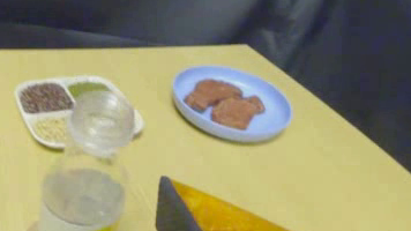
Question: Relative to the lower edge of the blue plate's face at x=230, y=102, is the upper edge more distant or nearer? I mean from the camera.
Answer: more distant

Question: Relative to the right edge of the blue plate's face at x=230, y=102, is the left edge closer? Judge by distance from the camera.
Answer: yes

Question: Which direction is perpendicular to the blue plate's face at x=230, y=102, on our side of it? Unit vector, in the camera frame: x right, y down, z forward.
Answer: [0.27, -0.78, -0.56]

